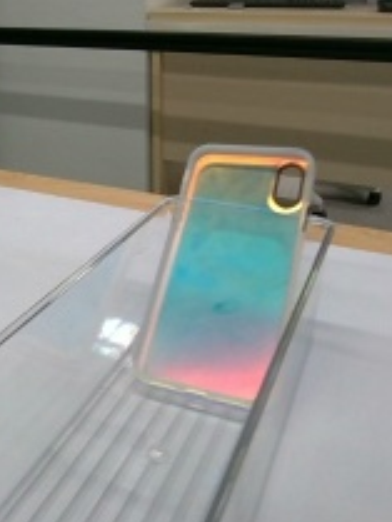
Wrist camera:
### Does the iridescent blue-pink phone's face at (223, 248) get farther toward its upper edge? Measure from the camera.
Yes

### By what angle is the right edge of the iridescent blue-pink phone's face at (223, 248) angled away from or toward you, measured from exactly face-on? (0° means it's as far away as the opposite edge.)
Toward by 13°

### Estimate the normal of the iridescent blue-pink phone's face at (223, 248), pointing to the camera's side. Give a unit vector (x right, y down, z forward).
x=-0.27, y=-0.20, z=-0.94

